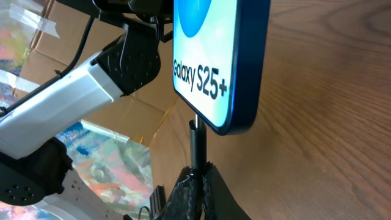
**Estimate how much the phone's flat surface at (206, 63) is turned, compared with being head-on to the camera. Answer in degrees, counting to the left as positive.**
66

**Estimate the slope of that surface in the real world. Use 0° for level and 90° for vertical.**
28°

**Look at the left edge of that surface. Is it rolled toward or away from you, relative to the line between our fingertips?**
away

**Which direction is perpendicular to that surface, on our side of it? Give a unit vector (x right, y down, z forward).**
(-0.93, 0.05, -0.35)

